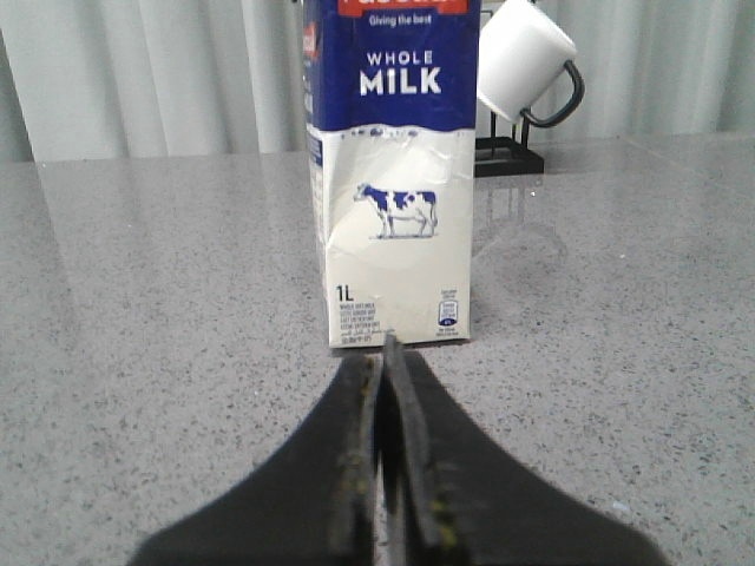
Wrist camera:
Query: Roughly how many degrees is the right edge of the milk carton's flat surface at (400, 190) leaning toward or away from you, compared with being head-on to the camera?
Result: 7 degrees away.
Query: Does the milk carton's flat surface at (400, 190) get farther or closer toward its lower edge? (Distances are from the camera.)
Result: Farther.
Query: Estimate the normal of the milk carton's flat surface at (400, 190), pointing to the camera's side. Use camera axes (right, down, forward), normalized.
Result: (0.08, 0.37, -0.92)
